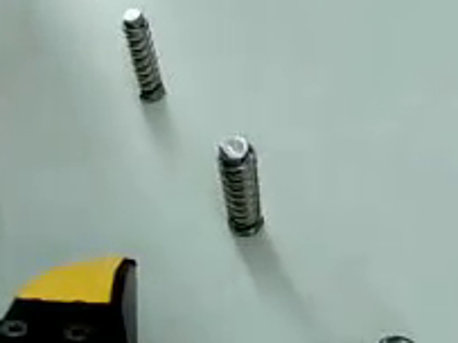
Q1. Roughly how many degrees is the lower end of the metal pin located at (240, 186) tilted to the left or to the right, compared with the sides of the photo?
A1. 8° to the right

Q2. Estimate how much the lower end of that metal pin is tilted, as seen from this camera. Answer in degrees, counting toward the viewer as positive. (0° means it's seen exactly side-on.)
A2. -55

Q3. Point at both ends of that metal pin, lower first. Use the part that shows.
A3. (247, 236) and (233, 136)

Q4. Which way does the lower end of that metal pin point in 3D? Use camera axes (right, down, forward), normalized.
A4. x=0.09, y=0.61, z=0.79

